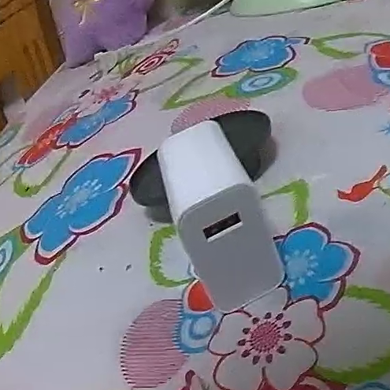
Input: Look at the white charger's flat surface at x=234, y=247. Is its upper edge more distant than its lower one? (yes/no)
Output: no
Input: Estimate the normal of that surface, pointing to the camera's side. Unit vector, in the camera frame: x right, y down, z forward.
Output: [0.19, 0.44, -0.88]
